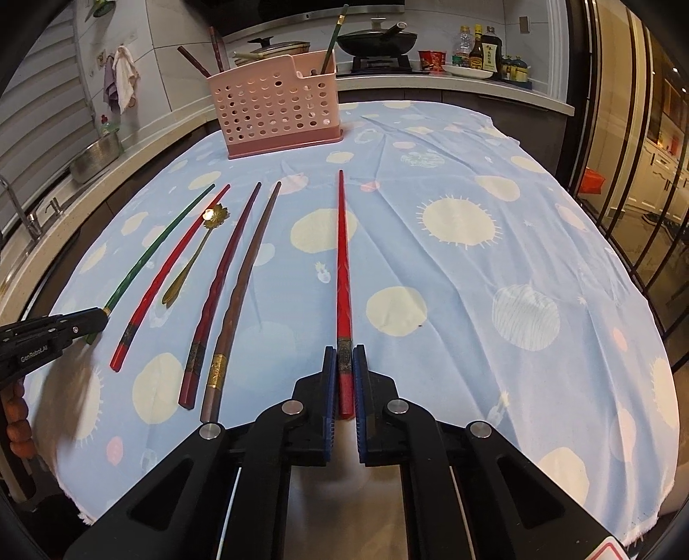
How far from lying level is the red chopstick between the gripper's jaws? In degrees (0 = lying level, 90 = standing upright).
2°
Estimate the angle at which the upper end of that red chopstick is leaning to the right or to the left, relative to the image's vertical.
left by 1°
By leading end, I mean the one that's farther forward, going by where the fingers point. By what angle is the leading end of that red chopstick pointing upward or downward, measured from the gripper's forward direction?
up by 32°
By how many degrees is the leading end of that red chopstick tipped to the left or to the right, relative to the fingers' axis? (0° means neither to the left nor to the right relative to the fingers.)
left by 1°
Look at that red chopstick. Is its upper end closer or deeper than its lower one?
deeper
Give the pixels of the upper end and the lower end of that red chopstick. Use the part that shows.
(341, 169) and (346, 419)
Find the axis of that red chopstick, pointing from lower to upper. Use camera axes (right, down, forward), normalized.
(-0.02, -0.71, 0.71)
